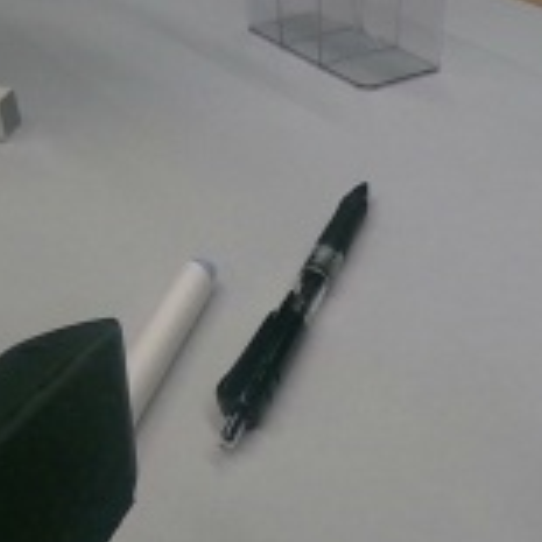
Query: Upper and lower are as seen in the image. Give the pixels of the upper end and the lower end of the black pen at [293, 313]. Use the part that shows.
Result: [370, 186] and [215, 443]
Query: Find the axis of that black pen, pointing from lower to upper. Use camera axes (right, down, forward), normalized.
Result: [0.39, -0.57, 0.73]
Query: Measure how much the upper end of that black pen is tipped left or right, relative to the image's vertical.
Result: Right by 31 degrees
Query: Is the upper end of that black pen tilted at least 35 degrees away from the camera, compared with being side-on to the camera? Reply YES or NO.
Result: YES
